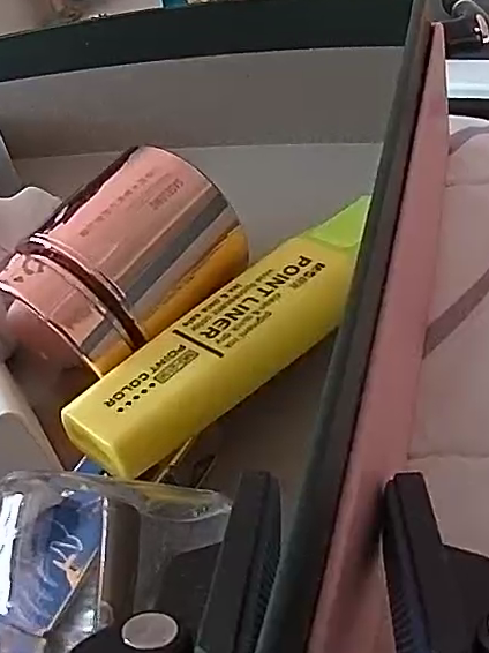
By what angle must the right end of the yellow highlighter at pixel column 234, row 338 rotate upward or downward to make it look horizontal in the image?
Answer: Turn it downward by 39 degrees.
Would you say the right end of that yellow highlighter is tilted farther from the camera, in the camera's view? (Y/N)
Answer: Y
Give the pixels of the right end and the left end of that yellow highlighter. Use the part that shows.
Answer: column 384, row 217 and column 87, row 461
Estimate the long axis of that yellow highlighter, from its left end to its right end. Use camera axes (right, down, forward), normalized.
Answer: x=0.67, y=-0.54, z=0.51
